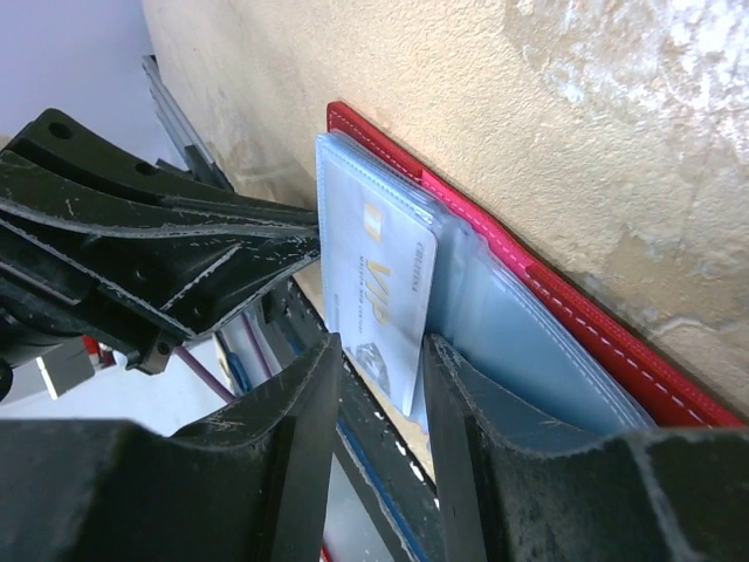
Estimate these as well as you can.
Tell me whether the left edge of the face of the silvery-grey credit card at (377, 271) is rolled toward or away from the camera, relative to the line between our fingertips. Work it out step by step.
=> Normal (right, down, forward): (-0.80, 0.36, -0.48)
Line between the fingertips: (1.00, 0.00, -0.02)
Result: Away
